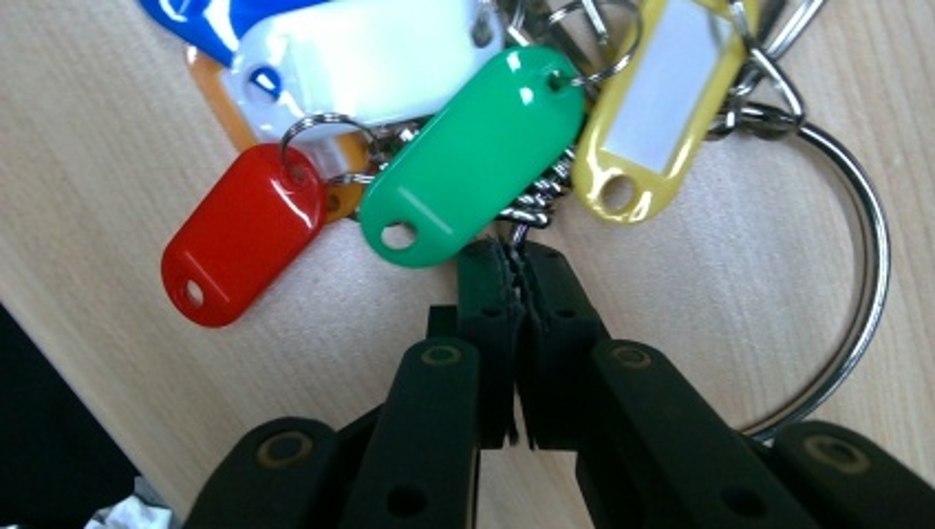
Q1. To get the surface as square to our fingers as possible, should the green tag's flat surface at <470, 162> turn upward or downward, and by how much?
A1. 0°.

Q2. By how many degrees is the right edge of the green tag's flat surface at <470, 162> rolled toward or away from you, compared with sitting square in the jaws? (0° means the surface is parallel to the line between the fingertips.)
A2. 3° away from me.

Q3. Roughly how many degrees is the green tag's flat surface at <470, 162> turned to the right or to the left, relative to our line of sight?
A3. 4° to the right.

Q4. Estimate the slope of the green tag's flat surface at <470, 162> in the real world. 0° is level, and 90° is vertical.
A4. 3°.

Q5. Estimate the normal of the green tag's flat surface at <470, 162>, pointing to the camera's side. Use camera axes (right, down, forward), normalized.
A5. [0.06, 0.31, -0.95]

